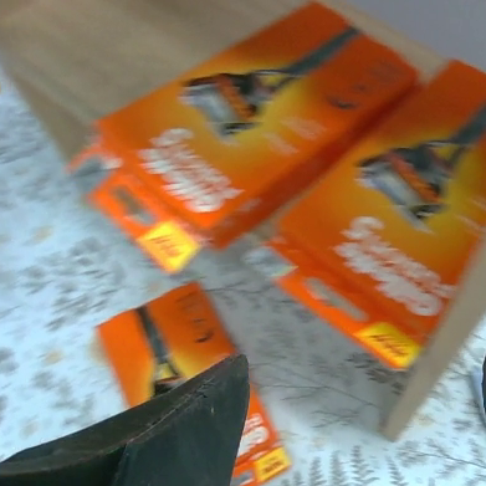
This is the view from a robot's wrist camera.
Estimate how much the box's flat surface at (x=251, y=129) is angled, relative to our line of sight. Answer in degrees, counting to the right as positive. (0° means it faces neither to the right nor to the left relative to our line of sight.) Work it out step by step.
Normal (right, down, forward): (-0.15, -0.55, -0.82)
Result: -10
